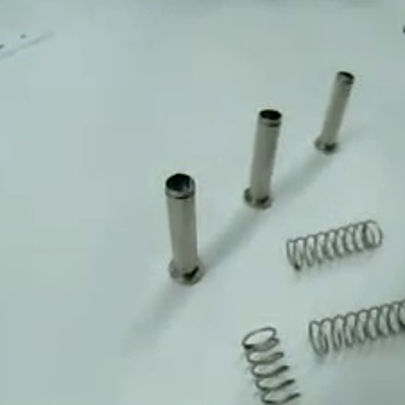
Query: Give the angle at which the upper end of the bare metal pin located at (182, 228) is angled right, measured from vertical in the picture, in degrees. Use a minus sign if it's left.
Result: -5
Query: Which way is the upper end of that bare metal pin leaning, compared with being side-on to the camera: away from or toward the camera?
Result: Toward.
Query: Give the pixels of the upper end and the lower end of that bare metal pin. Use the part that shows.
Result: (179, 172) and (188, 284)
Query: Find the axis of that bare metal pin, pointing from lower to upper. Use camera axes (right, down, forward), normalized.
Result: [-0.01, -0.71, -0.71]
